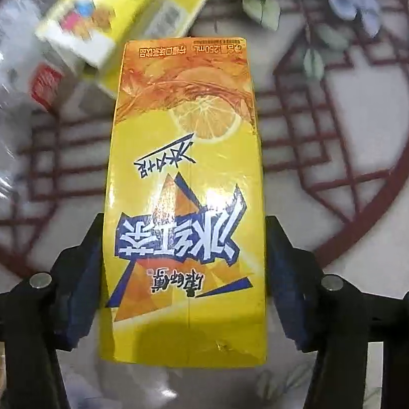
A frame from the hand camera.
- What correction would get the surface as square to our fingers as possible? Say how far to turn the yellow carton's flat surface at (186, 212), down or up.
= turn it down by 38 deg
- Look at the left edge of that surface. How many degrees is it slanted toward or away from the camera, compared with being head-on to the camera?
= away by 5 deg
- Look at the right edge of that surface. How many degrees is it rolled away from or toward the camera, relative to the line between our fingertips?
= toward by 5 deg
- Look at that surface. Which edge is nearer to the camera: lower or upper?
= lower
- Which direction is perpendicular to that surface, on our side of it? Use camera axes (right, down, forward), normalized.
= [-0.03, -0.20, -0.98]
